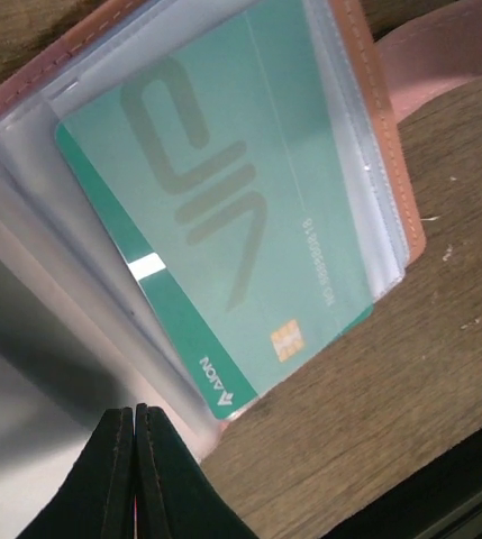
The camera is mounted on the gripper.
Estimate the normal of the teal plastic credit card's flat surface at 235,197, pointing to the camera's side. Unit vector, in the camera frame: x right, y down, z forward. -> [0.56, 0.33, -0.76]
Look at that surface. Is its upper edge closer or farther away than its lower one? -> Closer
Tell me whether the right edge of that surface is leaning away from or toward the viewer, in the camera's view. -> Away from the viewer
